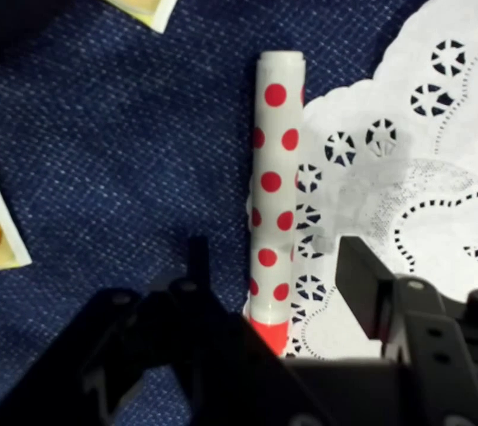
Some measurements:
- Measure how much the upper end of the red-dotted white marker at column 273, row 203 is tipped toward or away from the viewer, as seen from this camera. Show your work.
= Ends: upper column 281, row 50; lower column 266, row 353
Axis, lower to upper (right, down, forward): (0.02, -0.93, -0.36)
Result: Toward the viewer by 22 degrees
